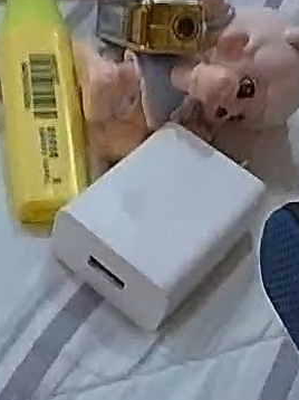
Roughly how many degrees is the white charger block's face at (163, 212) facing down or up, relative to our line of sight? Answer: 37° up
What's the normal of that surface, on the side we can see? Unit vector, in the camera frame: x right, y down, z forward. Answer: (0.19, -0.60, -0.78)
